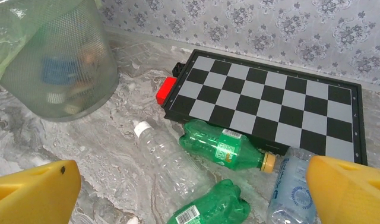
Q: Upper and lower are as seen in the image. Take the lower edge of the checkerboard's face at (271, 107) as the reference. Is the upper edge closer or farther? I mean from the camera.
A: farther
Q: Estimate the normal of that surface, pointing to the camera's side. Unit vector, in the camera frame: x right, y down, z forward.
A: x=-0.08, y=-0.56, z=-0.83
